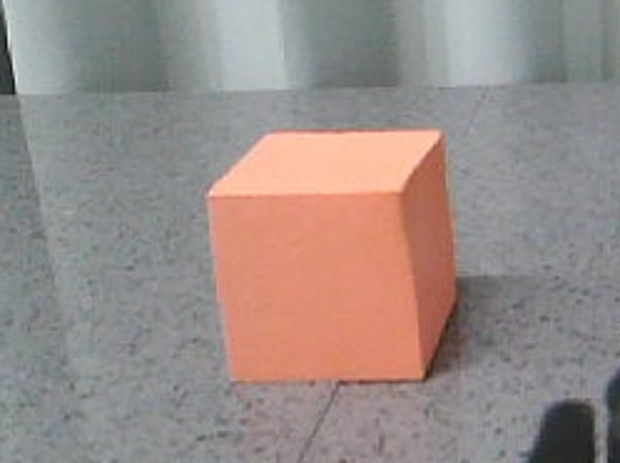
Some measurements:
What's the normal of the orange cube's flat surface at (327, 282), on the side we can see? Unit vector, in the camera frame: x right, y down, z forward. [-0.24, 0.35, -0.91]
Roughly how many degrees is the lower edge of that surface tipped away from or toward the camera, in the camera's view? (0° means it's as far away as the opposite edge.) 23° away from the camera
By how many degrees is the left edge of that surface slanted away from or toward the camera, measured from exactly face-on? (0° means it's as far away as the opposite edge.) 14° away from the camera
